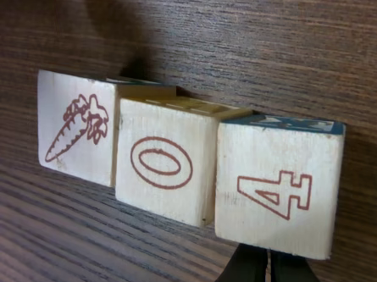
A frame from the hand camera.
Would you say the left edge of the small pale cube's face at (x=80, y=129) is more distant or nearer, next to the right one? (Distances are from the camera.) more distant
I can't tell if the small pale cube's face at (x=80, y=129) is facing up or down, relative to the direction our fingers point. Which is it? up
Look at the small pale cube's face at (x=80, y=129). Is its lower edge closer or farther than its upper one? farther
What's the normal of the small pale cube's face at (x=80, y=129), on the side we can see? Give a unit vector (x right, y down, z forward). (-0.53, 0.17, -0.83)
